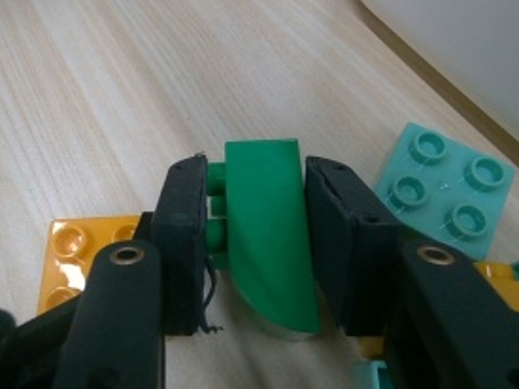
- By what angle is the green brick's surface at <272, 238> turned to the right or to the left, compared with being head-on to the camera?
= right by 2 degrees
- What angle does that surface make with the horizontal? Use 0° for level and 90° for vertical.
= 2 degrees
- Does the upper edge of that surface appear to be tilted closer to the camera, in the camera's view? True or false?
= false
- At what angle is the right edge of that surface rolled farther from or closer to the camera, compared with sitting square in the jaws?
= closer by 5 degrees
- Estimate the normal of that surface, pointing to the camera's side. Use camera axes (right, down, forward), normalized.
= [0.01, -0.38, -0.92]
